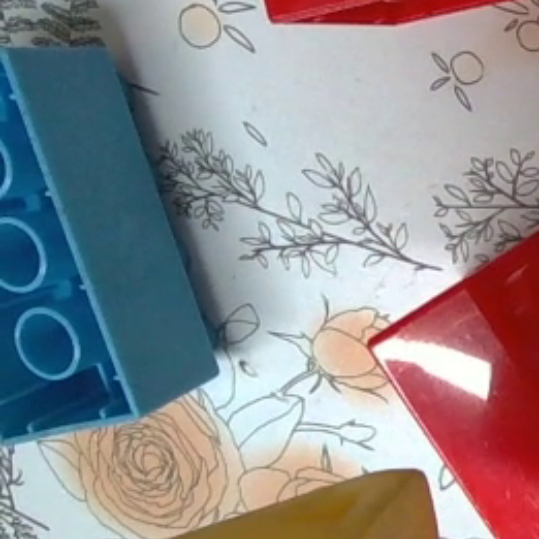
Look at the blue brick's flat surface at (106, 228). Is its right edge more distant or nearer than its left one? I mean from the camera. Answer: more distant
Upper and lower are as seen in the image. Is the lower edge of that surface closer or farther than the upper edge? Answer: closer
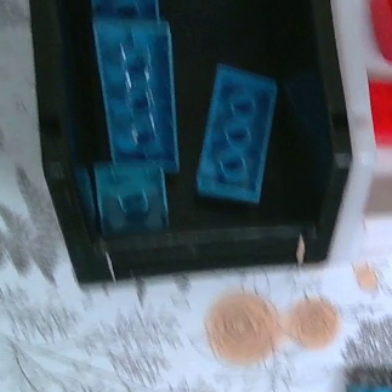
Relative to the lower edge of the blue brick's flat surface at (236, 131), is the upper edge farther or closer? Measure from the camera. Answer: farther
